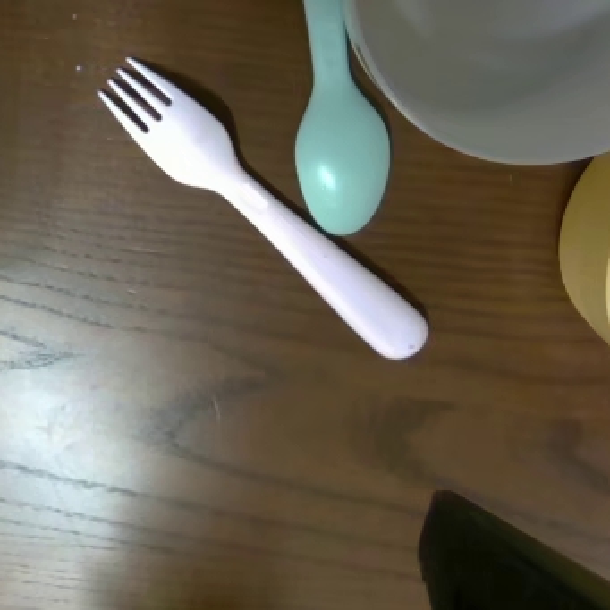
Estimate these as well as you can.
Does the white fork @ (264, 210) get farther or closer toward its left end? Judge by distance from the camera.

Closer.

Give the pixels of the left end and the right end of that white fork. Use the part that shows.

(113, 73) and (418, 351)

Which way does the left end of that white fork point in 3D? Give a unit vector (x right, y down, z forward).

x=-0.68, y=-0.62, z=-0.39

